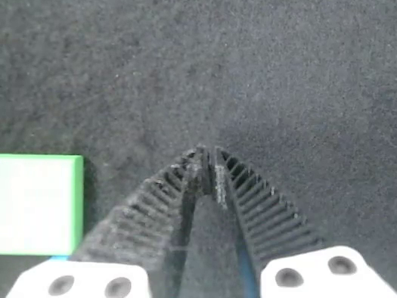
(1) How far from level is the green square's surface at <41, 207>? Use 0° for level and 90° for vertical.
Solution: 3 degrees.
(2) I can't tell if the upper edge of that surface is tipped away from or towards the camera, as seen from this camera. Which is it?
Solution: Towards the camera.
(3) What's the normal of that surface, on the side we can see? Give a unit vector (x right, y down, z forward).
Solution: (-0.03, 0.10, -0.99)
